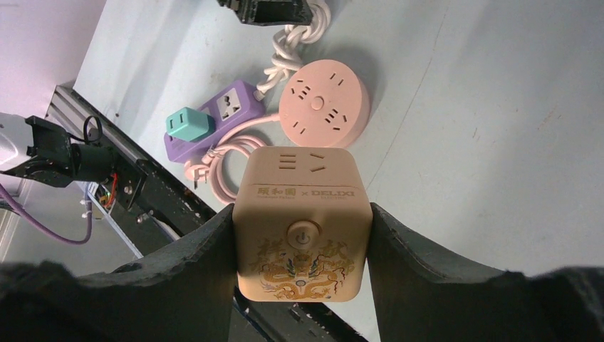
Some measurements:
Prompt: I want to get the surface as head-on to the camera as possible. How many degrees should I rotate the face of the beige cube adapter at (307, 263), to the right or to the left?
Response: Turn it 4 deg left.

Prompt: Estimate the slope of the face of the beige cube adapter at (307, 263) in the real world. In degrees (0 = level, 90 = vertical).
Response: 41 deg.

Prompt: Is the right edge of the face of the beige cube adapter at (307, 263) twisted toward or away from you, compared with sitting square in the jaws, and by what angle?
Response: 3 deg away.

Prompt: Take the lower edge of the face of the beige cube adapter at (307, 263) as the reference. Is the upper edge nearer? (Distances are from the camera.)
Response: Yes.

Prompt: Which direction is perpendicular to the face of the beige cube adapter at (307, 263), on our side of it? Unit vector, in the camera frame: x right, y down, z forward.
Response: [0.04, 0.36, -0.93]

